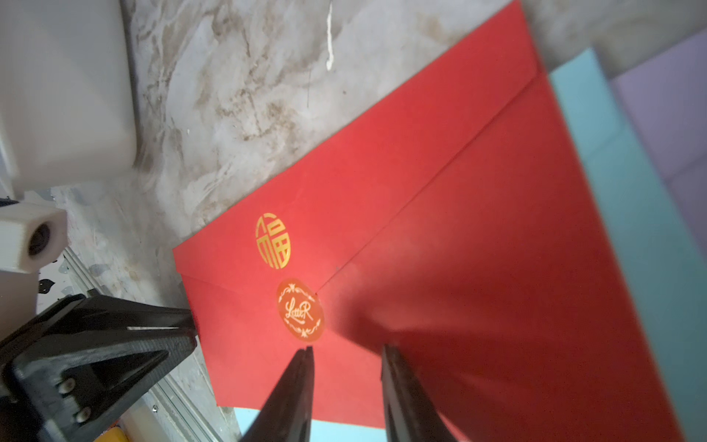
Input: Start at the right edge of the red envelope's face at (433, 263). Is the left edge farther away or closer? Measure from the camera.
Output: Farther away.
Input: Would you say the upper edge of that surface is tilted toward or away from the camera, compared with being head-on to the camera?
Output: Toward the camera.
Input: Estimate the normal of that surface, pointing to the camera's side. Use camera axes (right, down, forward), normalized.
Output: [-0.53, 0.19, -0.83]
